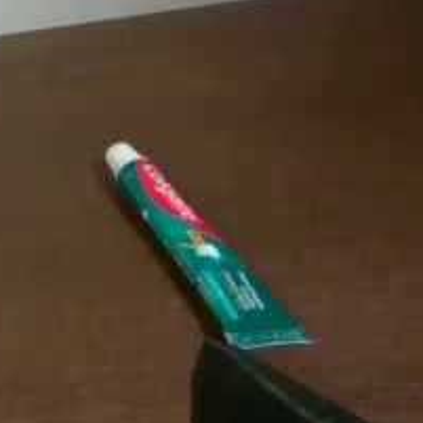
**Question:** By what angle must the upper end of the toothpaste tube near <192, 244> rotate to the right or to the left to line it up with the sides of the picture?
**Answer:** turn it 40° right

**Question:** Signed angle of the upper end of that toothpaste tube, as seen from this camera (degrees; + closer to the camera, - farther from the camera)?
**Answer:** -38

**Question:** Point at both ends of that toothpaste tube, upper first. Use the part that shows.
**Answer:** <112, 147> and <284, 355>

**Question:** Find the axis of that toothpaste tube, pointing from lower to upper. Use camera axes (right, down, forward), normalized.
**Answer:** [-0.49, -0.61, 0.62]

